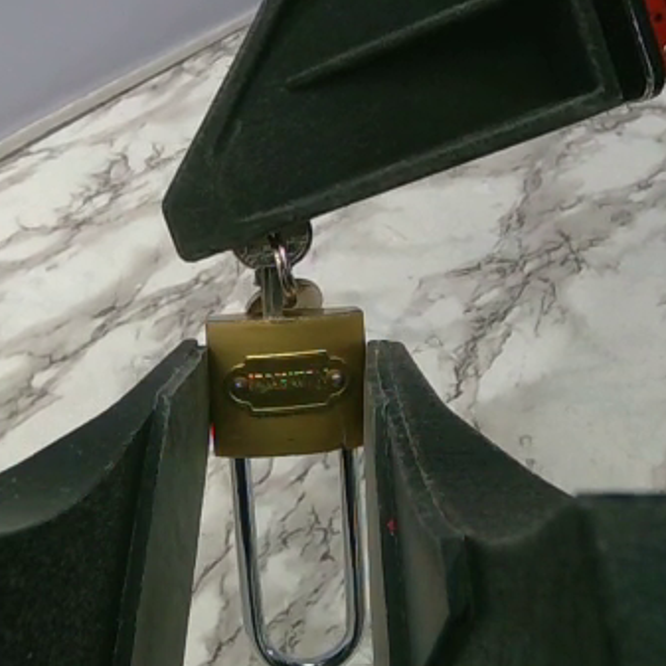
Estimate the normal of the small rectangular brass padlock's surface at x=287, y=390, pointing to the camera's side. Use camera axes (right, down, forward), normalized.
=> [0.07, 0.11, -0.99]
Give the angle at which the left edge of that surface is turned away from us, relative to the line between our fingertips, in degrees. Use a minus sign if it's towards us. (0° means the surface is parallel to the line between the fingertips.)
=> -3
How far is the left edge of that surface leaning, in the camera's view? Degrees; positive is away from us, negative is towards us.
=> -1
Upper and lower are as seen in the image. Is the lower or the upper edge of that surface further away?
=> lower
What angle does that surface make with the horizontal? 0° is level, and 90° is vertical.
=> 52 degrees
